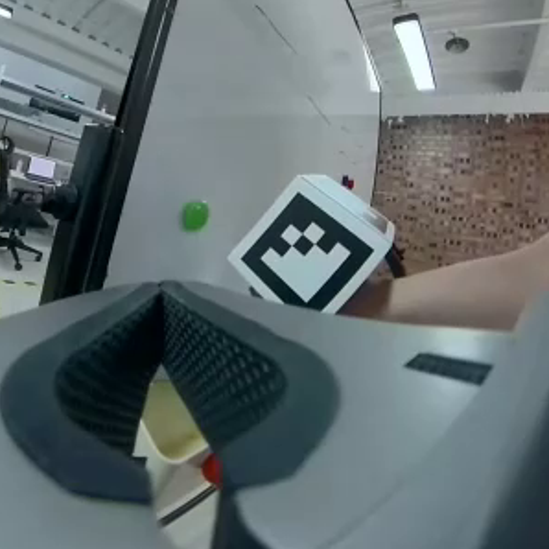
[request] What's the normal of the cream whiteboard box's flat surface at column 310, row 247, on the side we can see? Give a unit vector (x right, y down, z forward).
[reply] [-0.18, 0.04, -0.98]
